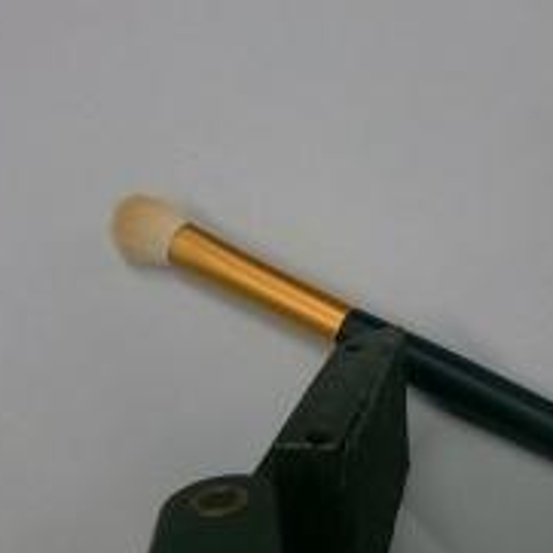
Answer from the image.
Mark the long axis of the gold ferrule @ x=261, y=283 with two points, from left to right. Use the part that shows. x=172, y=239 and x=343, y=323
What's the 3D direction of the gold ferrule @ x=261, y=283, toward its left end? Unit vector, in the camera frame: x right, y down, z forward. [-0.78, -0.39, 0.49]
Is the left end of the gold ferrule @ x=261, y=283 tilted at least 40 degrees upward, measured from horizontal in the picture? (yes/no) No
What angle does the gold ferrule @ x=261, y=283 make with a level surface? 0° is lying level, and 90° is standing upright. 0 degrees
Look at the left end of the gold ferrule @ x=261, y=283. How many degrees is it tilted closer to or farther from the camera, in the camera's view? Farther by 30 degrees
